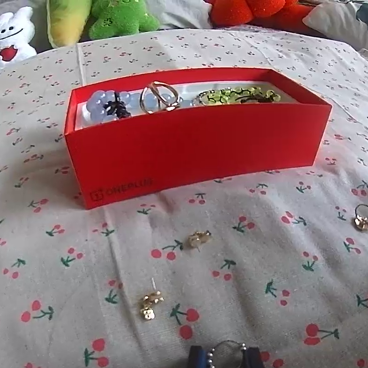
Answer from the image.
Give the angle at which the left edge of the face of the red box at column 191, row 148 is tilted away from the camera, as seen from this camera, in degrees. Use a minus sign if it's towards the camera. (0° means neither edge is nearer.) -20
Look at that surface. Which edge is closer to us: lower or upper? the upper edge
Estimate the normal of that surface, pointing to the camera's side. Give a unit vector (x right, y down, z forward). (0.29, 0.56, -0.77)
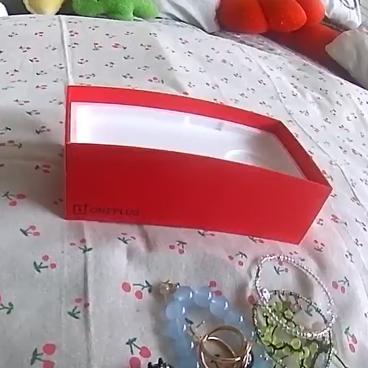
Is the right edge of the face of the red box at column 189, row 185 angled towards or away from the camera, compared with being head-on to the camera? away from the camera
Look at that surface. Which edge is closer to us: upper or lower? the upper edge
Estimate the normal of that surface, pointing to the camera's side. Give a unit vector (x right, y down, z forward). (0.20, 0.58, -0.79)
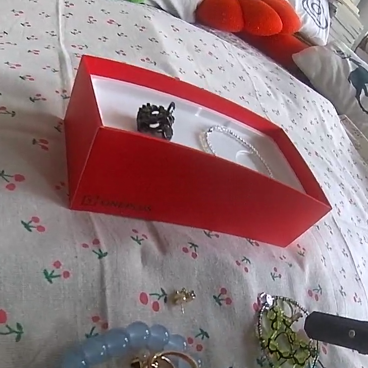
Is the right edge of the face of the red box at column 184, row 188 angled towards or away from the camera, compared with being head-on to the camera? away from the camera
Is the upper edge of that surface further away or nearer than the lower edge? nearer
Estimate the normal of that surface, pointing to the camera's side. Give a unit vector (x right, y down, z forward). (0.25, 0.70, -0.67)
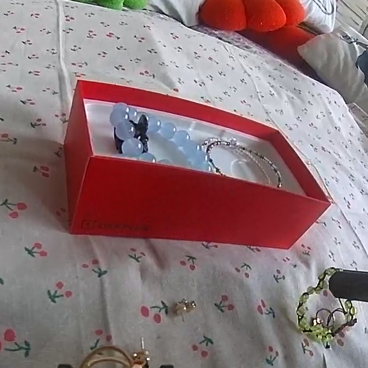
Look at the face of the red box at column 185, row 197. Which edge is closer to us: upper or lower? the upper edge
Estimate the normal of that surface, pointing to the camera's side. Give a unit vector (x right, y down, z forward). (0.28, 0.65, -0.70)
